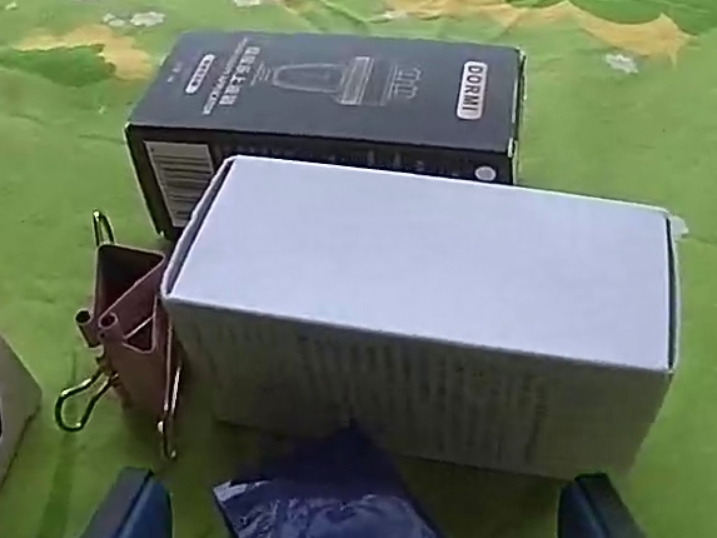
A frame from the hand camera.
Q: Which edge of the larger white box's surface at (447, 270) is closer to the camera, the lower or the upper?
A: Lower.
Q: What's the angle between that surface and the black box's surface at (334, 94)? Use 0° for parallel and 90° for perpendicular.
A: 1 degree.
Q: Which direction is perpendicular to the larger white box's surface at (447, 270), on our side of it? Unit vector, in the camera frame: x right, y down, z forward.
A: (-0.09, -0.62, -0.78)
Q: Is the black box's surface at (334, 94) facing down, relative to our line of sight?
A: No.
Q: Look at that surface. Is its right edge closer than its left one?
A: Yes.
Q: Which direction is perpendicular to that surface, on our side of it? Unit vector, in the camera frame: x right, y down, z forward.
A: (-0.07, -0.62, -0.78)
